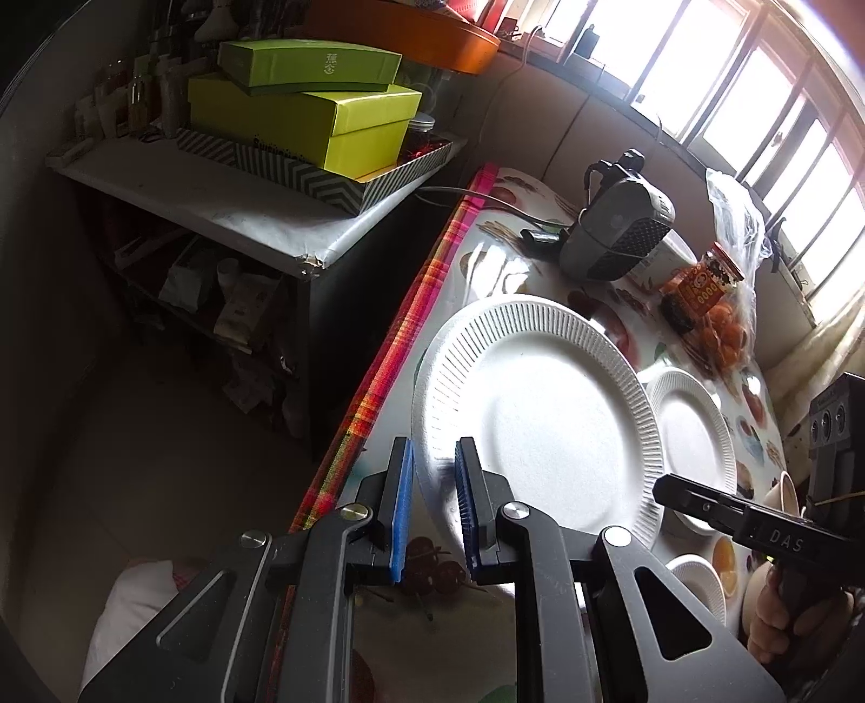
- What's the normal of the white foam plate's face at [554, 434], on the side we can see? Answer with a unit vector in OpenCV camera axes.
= [0.33, -0.47, -0.82]
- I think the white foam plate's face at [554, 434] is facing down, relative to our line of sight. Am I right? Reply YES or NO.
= NO
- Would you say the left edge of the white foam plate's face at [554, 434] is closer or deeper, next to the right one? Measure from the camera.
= Closer
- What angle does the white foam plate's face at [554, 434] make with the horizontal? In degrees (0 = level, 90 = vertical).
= 6 degrees
